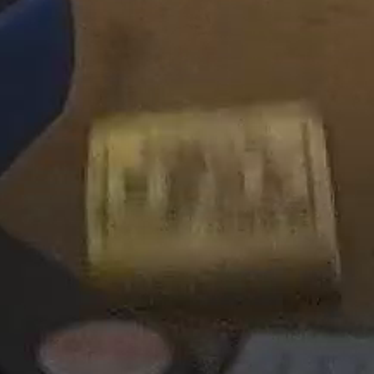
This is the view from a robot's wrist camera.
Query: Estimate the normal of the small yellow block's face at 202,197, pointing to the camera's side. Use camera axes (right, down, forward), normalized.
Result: (-0.16, -0.49, -0.86)
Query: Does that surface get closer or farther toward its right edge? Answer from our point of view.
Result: closer
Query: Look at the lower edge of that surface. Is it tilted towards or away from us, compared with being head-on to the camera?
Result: towards
